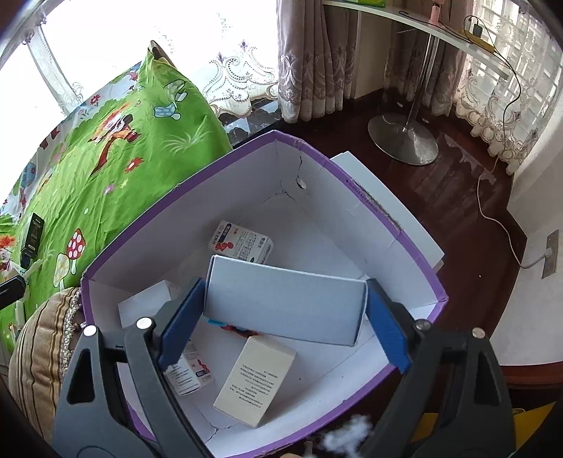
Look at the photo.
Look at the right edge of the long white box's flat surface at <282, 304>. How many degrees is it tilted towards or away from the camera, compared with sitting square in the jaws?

3 degrees towards

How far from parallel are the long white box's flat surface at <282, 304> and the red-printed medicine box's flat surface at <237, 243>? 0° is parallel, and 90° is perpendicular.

13 degrees

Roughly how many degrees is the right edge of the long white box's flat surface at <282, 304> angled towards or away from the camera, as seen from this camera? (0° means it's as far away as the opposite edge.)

4 degrees towards

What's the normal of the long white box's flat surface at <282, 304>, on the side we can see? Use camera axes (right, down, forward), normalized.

[-0.07, -0.20, -0.98]

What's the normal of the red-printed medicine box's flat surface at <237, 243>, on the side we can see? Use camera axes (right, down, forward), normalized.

[-0.10, -0.41, -0.91]

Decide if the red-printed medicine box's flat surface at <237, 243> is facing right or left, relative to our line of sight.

Left

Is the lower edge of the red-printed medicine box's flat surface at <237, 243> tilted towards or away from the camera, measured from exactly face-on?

Towards

